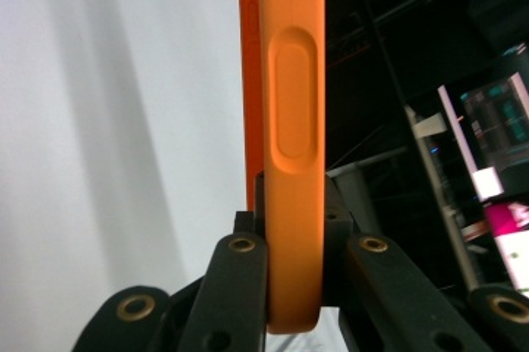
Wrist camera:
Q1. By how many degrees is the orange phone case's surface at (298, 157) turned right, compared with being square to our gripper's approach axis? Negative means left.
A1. 0

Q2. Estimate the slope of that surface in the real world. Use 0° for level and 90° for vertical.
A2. 65°

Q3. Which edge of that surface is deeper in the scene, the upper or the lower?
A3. lower

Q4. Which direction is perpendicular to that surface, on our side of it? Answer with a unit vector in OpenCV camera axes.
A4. [0.01, 0.20, -0.98]

